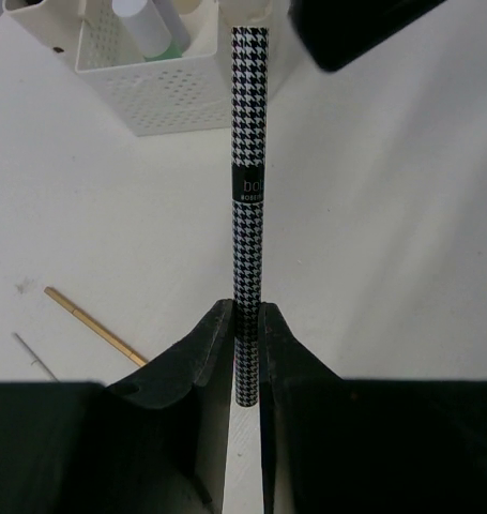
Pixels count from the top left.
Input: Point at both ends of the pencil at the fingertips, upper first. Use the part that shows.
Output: (249,26) and (247,406)
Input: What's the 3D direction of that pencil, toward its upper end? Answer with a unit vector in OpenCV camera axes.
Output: [0.00, -0.88, -0.47]
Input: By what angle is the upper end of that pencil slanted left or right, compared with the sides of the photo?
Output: 0 deg
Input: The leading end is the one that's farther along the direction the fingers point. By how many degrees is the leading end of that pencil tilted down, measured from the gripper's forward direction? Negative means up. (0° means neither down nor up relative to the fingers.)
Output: -69
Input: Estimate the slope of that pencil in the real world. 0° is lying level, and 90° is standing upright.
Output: 42 deg
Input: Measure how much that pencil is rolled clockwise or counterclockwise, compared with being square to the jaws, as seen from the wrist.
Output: Clockwise by 1 deg
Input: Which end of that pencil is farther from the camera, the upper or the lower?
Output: The lower end
